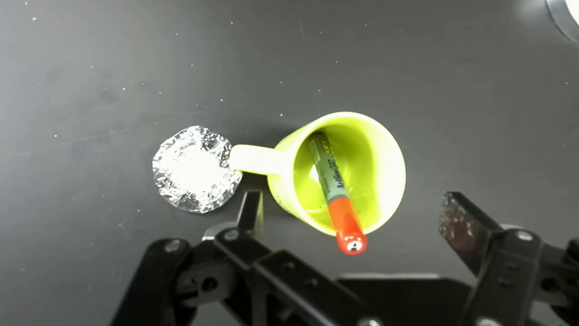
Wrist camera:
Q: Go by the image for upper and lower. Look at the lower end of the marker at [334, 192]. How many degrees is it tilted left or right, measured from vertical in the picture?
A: 20° right
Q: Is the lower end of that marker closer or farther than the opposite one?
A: closer
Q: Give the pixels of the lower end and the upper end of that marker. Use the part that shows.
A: [357, 254] and [313, 133]
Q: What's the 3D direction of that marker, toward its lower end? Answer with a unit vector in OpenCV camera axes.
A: (0.13, 0.60, -0.79)
